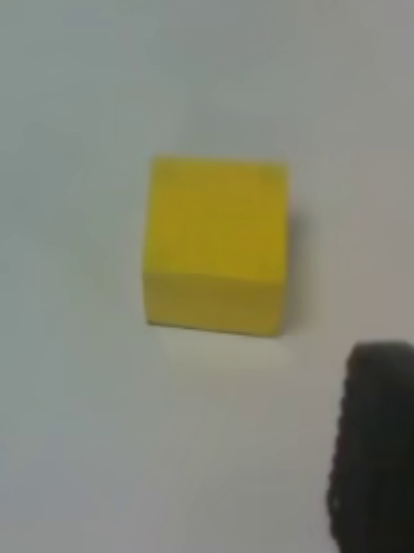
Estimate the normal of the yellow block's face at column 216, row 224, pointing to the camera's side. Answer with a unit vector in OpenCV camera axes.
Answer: x=0.02, y=-0.46, z=-0.89
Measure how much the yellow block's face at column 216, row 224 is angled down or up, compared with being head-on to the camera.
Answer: 30 degrees up
